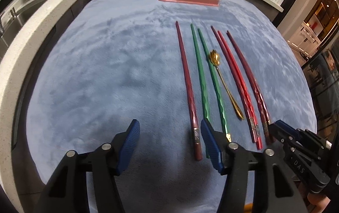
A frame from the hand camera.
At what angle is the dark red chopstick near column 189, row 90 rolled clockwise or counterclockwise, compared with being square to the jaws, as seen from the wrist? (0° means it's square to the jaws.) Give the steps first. Ends: upper column 176, row 21; lower column 198, row 160
Axis, lower to upper (right, down, forward): [-0.08, -0.95, 0.30]
Fingers: [-0.01, -0.41, 0.91]
Result: 6 deg counterclockwise
